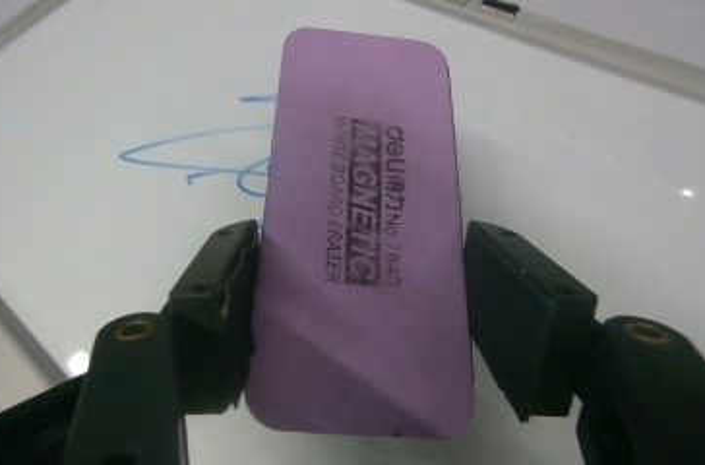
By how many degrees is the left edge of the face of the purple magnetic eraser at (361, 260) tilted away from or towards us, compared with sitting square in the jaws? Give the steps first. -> Normal (right, down, forward): x=0.11, y=-0.33, z=-0.94
Line between the fingertips: x=1.00, y=0.01, z=0.09
Result: 2 degrees towards us.
